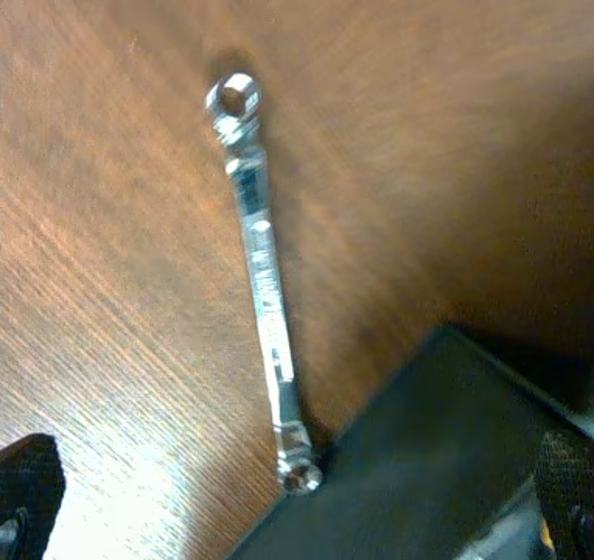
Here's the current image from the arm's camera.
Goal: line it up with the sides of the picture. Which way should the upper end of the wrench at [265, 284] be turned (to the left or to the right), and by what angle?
turn it right by 9°

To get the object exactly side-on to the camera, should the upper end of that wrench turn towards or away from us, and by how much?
turn it away from us by 23°

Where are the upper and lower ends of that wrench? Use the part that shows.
[231, 74] and [300, 494]

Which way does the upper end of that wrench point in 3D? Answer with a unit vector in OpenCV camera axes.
[-0.13, -0.93, -0.33]

